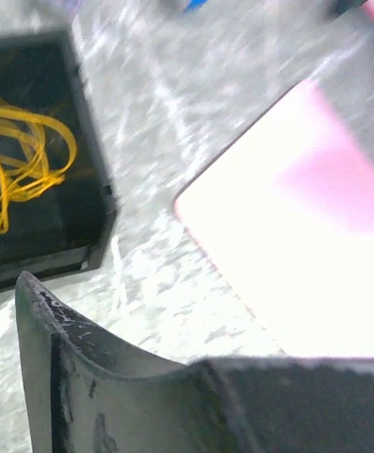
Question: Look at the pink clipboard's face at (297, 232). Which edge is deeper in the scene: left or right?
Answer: The right edge

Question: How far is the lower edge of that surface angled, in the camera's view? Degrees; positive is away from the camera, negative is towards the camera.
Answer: -10

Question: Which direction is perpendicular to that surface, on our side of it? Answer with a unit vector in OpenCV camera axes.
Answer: x=0.62, y=-0.13, z=-0.78

